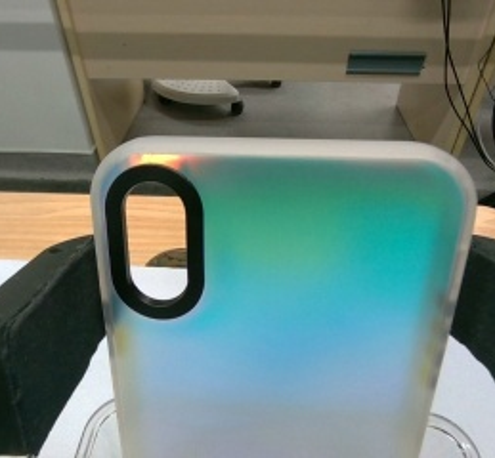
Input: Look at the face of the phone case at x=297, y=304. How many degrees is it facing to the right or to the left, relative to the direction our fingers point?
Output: 3° to the left
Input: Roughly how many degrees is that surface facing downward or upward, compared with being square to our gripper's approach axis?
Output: 6° downward
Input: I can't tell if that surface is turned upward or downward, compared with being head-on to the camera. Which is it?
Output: downward
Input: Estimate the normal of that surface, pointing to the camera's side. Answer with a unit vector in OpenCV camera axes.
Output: [-0.03, 0.41, -0.91]
